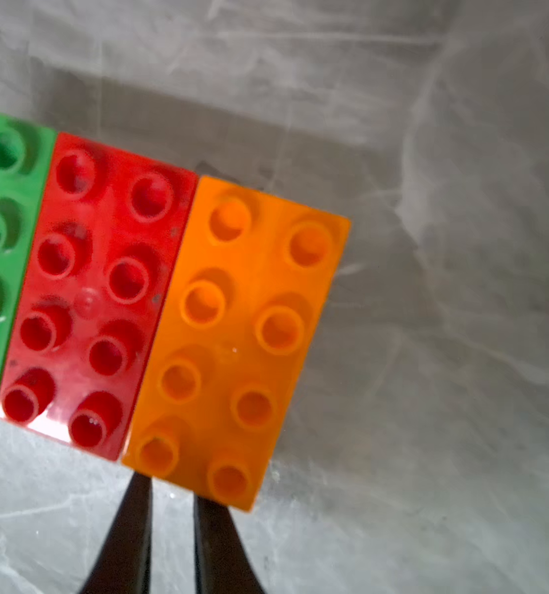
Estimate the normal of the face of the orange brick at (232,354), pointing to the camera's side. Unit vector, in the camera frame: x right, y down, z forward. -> (0.19, 0.09, -0.98)
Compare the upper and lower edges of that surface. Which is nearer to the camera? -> upper
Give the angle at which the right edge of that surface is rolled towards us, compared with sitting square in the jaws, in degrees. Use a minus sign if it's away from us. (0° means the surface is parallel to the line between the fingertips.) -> 7
